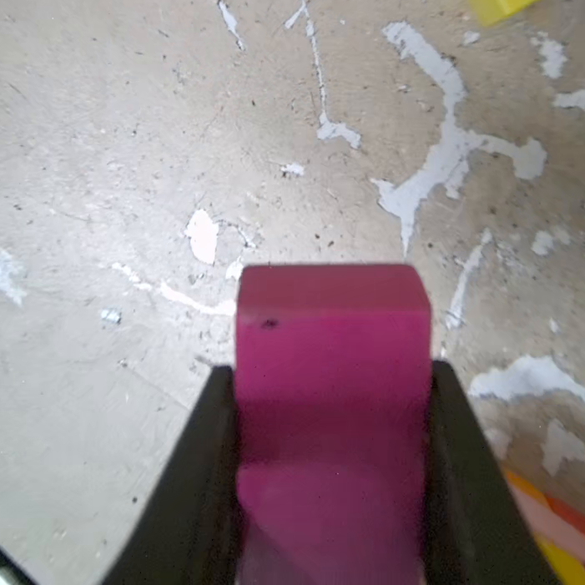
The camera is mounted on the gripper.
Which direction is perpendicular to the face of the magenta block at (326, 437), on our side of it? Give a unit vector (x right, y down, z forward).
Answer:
x=-0.05, y=0.35, z=-0.93
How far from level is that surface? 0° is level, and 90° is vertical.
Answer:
5°
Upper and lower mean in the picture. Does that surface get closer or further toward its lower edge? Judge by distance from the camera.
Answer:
Further
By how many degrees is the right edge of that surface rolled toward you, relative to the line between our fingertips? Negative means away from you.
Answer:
1
